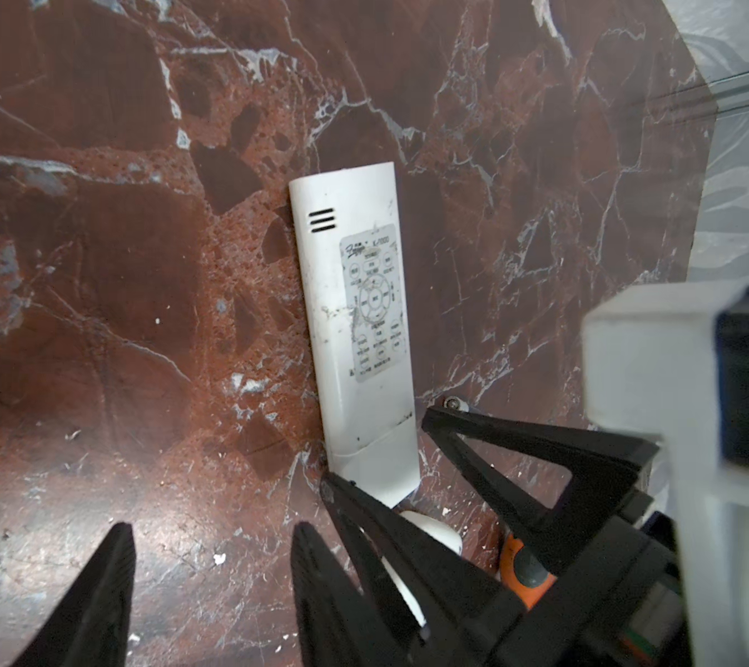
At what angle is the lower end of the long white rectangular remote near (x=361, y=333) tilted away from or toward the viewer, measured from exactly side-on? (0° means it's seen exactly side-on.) away by 17 degrees
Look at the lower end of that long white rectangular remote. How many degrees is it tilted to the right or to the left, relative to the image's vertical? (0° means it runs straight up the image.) right by 5 degrees
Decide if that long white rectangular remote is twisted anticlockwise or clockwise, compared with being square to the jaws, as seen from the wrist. anticlockwise
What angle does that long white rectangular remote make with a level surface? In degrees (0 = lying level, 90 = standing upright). 0 degrees
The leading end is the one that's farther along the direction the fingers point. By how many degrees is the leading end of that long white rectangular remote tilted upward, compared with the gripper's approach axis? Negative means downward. 75
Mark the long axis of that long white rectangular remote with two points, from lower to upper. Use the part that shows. (x=377, y=505) and (x=346, y=166)
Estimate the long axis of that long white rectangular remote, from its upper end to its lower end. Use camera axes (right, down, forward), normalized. (0.08, 0.96, 0.26)
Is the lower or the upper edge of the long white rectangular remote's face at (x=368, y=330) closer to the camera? upper
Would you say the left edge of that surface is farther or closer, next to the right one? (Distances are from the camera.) closer
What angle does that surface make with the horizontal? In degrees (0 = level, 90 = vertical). 1 degree
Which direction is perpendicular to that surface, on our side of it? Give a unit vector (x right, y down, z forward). (0.77, 0.10, -0.62)
